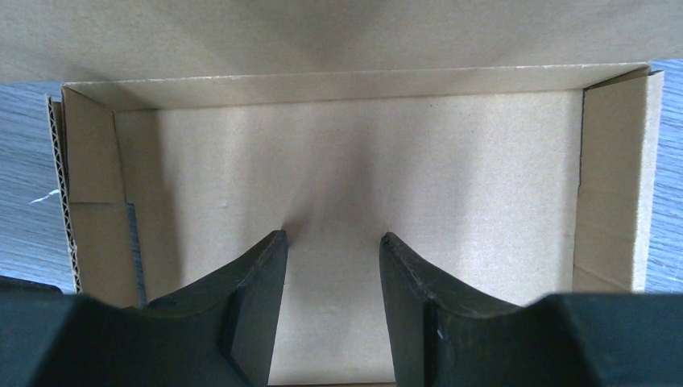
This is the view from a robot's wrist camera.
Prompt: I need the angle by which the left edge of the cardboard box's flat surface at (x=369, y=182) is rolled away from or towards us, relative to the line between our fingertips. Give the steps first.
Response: Normal (right, down, forward): (0.00, 0.16, -0.99)
Line between the fingertips: (1.00, 0.00, 0.02)
Result: 1 degree away

